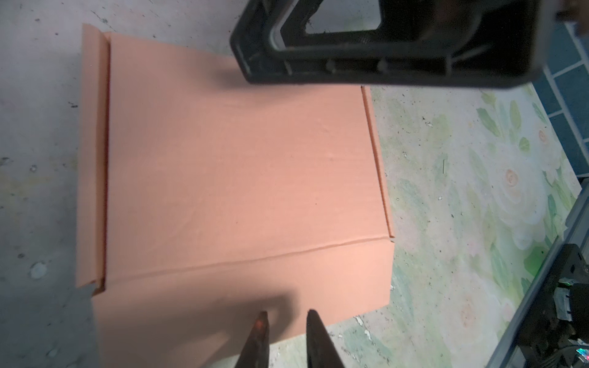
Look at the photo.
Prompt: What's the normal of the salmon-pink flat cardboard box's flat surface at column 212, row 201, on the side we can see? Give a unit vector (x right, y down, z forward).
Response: [0.39, -0.25, -0.89]

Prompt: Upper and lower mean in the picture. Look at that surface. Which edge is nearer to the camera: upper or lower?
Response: Lower

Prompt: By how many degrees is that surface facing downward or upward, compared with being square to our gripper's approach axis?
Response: Up by 38°

